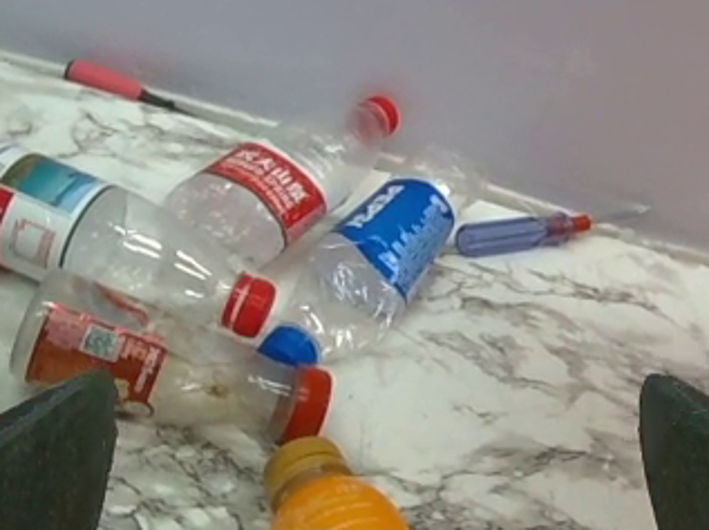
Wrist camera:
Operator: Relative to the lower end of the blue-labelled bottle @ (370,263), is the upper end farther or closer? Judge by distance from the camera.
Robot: farther
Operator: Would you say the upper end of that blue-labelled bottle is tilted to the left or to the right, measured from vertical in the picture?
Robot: right
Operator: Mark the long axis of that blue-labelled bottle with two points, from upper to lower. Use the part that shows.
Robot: (454,155) and (286,371)
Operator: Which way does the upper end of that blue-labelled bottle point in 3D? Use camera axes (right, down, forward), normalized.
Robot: [0.51, -0.64, 0.57]
